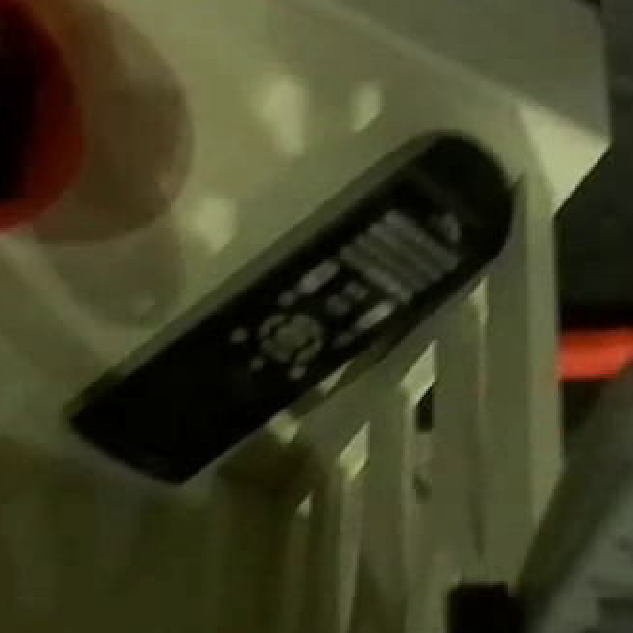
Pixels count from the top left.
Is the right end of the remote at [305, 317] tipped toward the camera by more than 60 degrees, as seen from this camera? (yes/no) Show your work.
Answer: Ends: right [497, 162]; left [112, 473]
Axis, left to right (right, down, forward): [0.61, -0.49, -0.62]
Result: no
